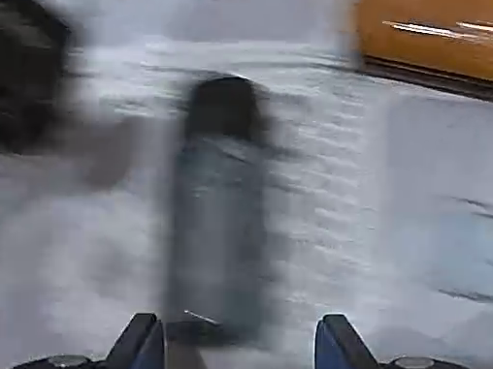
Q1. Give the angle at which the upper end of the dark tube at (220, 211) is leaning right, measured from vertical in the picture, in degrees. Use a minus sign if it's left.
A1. 2

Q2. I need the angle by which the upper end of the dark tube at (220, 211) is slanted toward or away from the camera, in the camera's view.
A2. 29° away

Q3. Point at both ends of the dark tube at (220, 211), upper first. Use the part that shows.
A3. (226, 75) and (215, 347)

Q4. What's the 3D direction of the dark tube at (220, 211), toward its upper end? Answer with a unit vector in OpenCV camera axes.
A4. [0.02, -0.87, 0.50]

